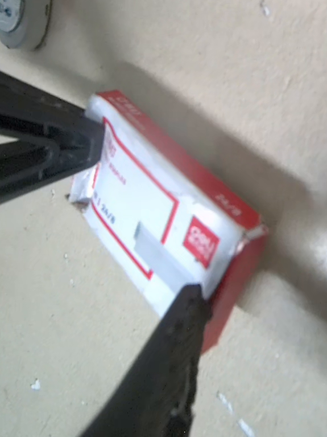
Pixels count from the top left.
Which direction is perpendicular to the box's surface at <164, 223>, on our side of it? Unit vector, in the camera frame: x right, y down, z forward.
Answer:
x=-0.75, y=0.19, z=-0.63
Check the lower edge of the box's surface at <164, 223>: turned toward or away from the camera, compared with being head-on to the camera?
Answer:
Away.
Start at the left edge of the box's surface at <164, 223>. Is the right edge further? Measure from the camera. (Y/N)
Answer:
N
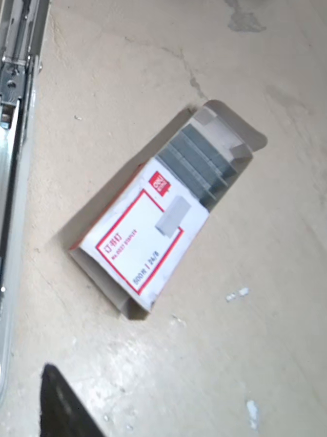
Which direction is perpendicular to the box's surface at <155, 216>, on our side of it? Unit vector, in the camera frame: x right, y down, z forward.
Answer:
x=0.66, y=-0.32, z=-0.68
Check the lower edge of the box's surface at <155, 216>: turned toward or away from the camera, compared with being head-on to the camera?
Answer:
Toward.
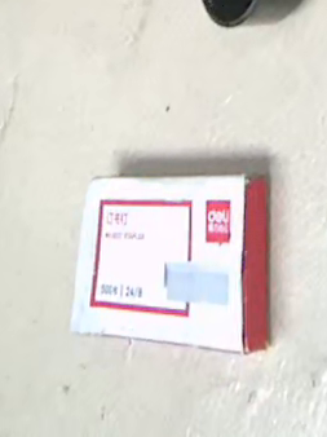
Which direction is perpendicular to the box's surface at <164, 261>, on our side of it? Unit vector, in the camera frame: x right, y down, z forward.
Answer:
x=-0.73, y=0.00, z=-0.68
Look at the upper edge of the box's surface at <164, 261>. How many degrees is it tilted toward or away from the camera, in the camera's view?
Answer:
Toward by 2°.
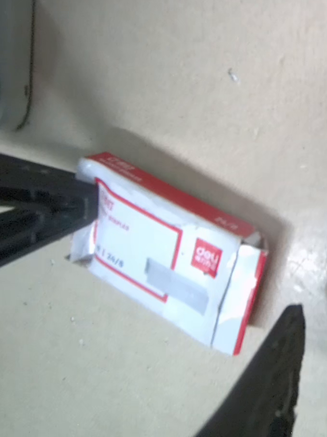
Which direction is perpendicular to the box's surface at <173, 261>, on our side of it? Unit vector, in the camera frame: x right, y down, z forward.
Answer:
x=-0.71, y=0.25, z=-0.65
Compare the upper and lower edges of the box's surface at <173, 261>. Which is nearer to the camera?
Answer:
Upper.
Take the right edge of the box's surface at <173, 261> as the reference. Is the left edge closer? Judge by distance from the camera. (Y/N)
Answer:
N
